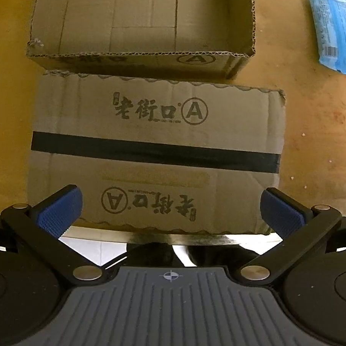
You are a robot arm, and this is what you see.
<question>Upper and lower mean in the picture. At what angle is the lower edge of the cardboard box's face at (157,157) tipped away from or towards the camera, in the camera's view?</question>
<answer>1 degree away</answer>
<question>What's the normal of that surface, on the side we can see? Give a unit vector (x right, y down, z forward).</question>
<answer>x=0.02, y=0.08, z=-1.00</answer>
